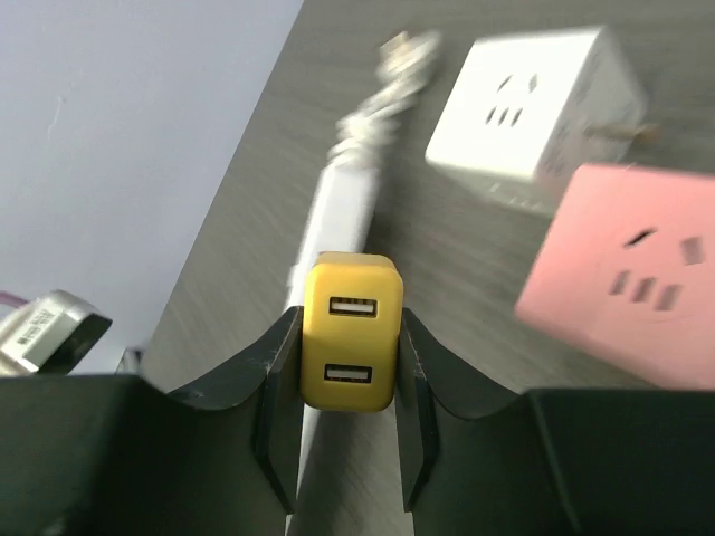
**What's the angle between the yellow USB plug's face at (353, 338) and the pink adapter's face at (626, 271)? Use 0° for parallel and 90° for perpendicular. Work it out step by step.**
Normal (right, down, forward): (-0.04, 0.12, -0.99)
Other normal: (-0.73, -0.25, -0.63)
Result: 52 degrees

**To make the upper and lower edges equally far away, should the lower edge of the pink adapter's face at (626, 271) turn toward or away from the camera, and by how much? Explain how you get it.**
Normal (right, down, forward): (-0.73, -0.25, -0.63)
Result: Turn it 15 degrees away from the camera

